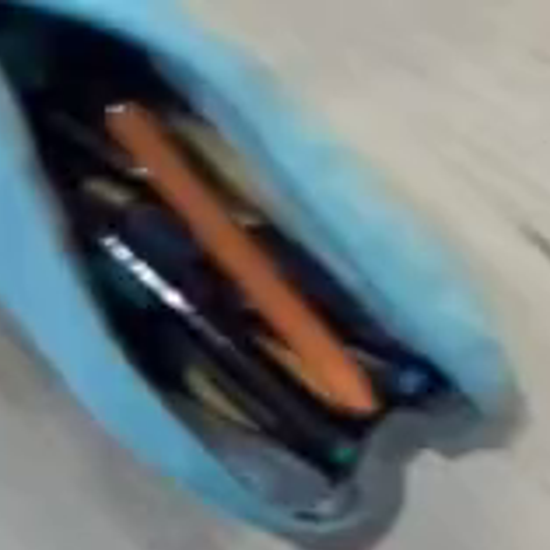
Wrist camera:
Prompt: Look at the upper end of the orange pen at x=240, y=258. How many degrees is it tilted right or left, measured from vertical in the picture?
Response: Left by 39 degrees

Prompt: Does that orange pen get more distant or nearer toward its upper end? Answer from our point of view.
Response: More distant

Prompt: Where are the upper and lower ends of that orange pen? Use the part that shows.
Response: x=114, y=103 and x=369, y=415

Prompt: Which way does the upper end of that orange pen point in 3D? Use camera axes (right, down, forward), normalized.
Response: (-0.60, -0.75, 0.28)

